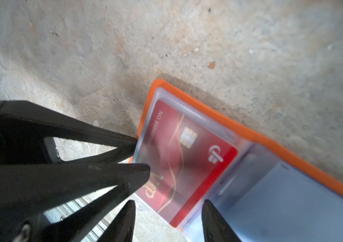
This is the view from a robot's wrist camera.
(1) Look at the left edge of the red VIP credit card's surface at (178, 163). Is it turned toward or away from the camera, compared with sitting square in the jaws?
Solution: Away.
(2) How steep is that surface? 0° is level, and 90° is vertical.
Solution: 4°.
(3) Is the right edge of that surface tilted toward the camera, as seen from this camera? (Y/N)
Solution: Y
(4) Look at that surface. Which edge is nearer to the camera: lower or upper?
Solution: Upper.
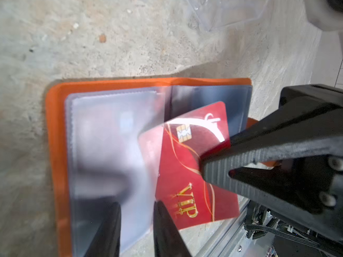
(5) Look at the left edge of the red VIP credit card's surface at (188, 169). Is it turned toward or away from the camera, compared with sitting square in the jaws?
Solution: Toward.
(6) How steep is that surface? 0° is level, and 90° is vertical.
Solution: 28°.
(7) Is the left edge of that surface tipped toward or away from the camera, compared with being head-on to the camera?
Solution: Toward.
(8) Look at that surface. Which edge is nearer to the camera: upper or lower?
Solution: Upper.
